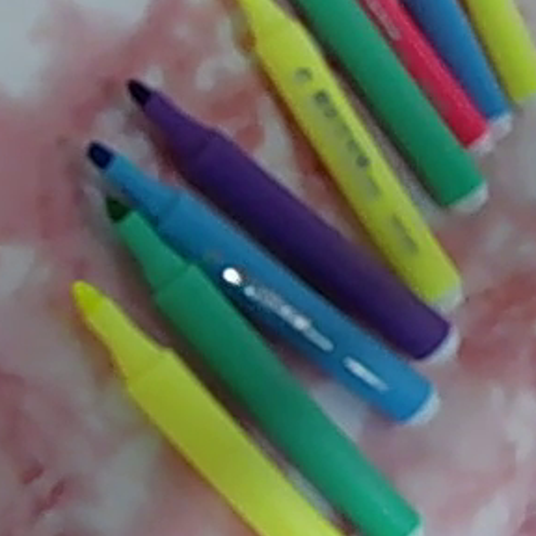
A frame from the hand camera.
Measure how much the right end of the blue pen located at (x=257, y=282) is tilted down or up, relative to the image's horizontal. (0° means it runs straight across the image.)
39° down

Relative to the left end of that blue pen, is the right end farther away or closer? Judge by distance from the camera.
farther away

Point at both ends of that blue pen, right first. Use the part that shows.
(x=430, y=415) and (x=89, y=144)

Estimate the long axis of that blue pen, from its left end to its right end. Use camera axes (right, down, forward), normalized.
(0.74, 0.58, 0.35)

